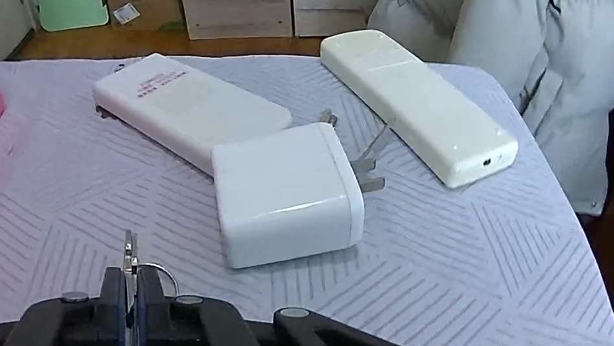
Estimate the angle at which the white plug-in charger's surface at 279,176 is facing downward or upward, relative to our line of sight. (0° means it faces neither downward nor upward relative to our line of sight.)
42 degrees up

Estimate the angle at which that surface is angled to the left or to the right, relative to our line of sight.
4 degrees left

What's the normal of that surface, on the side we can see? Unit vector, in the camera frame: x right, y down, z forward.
(-0.01, -0.67, -0.74)

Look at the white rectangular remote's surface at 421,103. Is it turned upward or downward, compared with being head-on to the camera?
Up

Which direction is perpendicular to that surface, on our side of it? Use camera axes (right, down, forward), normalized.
(0.03, -0.75, -0.66)

